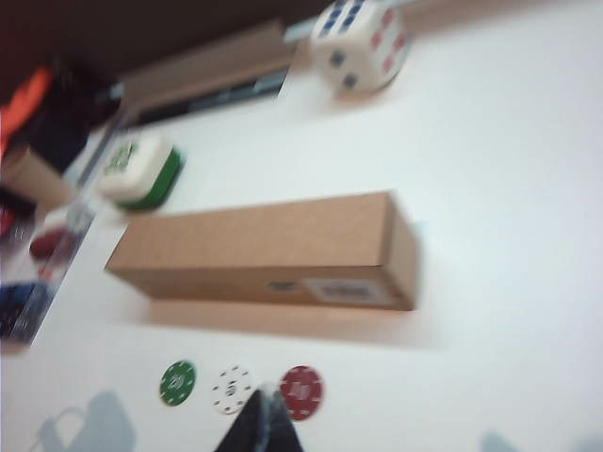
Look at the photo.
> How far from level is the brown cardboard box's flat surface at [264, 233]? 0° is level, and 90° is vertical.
1 degree.
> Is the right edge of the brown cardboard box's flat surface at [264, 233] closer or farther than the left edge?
Closer.
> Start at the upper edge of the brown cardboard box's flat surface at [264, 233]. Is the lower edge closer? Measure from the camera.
Yes.
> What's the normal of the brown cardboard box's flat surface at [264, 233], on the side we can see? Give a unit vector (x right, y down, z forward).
(-0.46, -0.58, -0.68)
